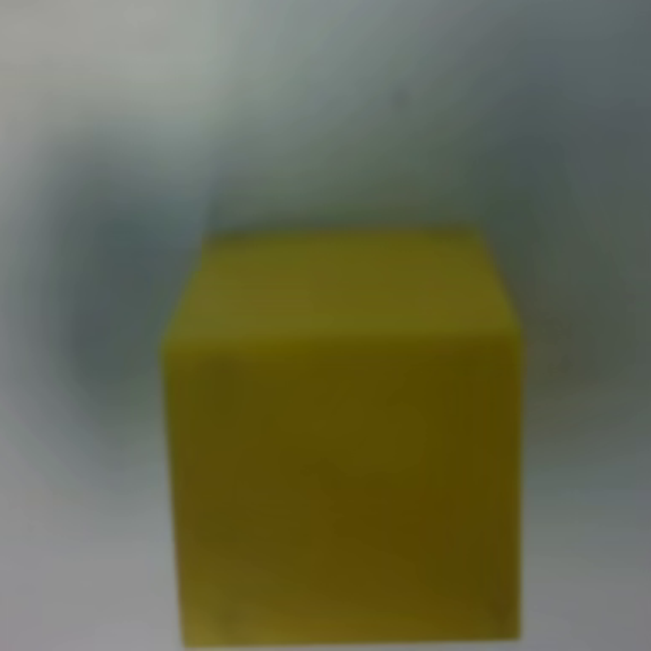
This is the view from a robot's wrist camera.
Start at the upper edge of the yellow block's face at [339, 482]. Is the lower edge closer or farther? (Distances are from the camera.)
farther

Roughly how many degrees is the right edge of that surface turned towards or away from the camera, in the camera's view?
1 deg away

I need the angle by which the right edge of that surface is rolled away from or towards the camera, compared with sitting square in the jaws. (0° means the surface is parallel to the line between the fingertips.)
1 deg towards

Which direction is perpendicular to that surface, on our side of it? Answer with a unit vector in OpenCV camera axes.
(0.01, 0.28, -0.96)

